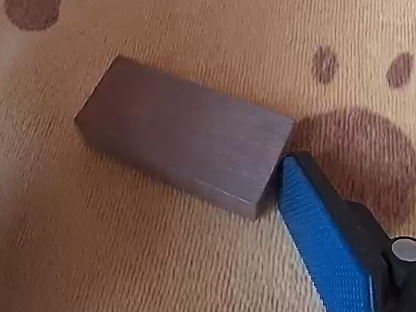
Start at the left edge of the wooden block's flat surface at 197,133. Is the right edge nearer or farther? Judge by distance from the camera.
nearer

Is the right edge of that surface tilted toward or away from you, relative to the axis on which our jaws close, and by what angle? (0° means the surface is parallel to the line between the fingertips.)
toward me by 18 deg

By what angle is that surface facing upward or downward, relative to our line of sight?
upward by 23 deg

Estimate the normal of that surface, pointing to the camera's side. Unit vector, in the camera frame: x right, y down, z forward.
(-0.16, -0.34, -0.93)

